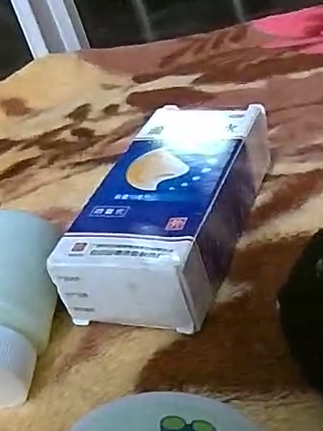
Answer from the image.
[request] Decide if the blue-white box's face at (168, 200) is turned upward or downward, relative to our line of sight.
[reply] upward
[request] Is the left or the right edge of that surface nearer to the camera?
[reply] the right edge
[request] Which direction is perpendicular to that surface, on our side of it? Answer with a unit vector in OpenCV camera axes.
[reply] [-0.22, -0.79, -0.57]
